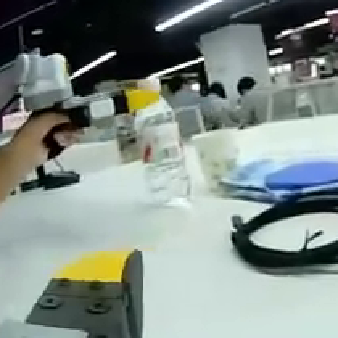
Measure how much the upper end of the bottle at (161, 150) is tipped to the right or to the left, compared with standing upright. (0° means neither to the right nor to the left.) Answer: 1° to the left
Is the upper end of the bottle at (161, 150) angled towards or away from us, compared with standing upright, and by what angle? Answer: 3° away from us
